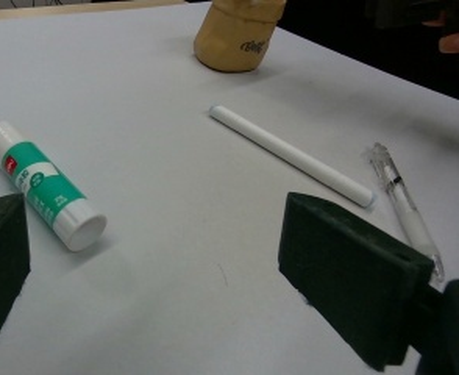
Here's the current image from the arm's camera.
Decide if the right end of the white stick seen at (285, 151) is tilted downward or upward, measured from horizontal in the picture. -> Down
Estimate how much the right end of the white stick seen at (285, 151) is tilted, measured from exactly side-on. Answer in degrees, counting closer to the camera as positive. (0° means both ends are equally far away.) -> 12
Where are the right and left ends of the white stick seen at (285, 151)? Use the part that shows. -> (372, 202) and (211, 108)
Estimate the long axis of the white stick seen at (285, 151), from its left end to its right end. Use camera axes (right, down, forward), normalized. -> x=0.78, y=0.57, z=-0.25
